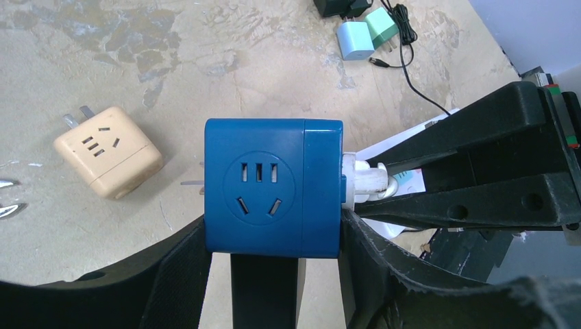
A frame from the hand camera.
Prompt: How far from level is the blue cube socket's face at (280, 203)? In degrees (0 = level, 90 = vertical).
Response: 30 degrees

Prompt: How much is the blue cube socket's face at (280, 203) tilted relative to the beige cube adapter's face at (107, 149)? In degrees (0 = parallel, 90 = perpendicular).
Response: 30 degrees

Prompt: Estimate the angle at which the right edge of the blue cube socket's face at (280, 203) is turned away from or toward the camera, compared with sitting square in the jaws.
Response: 6 degrees toward

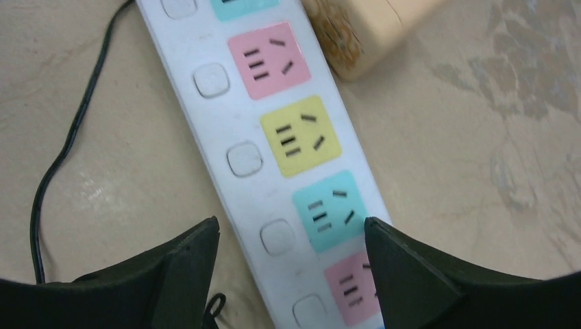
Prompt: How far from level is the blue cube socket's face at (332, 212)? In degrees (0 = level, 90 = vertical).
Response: 1 degree

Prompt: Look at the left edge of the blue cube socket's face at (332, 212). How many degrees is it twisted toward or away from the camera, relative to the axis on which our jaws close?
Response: 9 degrees toward

